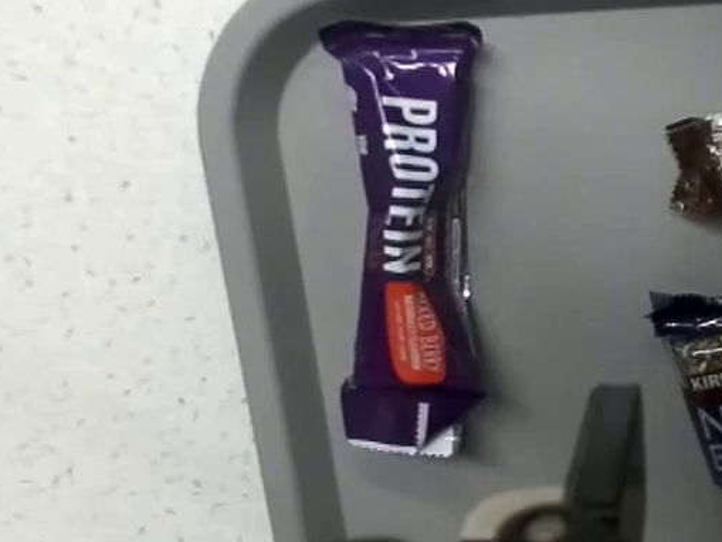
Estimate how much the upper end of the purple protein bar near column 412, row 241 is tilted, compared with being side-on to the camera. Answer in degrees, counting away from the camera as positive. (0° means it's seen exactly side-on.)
-9
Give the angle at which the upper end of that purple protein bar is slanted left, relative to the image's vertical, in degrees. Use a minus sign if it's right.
1
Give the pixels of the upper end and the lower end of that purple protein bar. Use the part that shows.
column 409, row 19 and column 414, row 459
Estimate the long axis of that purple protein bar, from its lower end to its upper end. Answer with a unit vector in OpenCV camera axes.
[-0.01, -0.99, -0.17]
